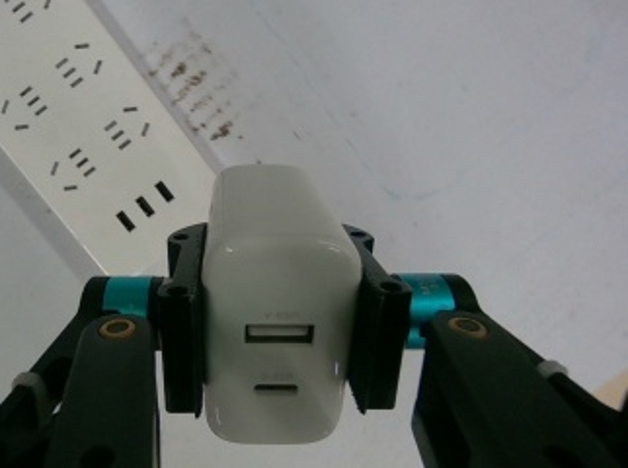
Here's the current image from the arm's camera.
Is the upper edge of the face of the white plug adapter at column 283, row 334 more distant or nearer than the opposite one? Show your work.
Normal (right, down, forward): [0.19, 0.33, -0.93]
Result: Nearer.
